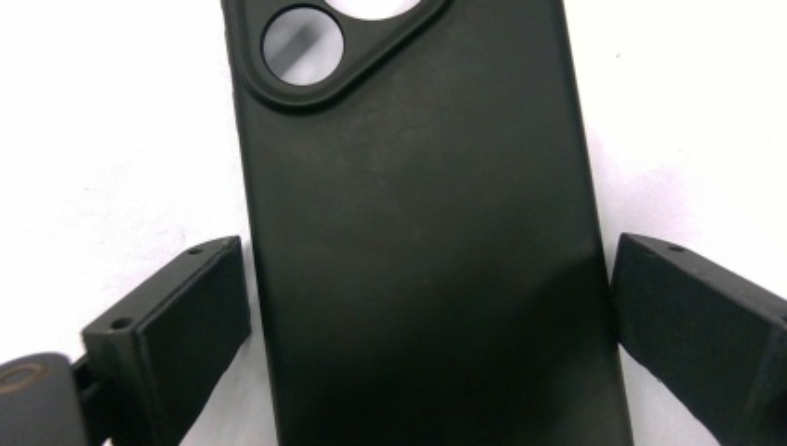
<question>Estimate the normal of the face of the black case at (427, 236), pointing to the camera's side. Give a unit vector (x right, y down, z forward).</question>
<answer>[0.00, -0.03, -1.00]</answer>
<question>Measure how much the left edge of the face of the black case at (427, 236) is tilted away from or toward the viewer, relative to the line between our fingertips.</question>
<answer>0°</answer>
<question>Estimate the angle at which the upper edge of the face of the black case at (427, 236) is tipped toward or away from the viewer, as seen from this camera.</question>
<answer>0°</answer>
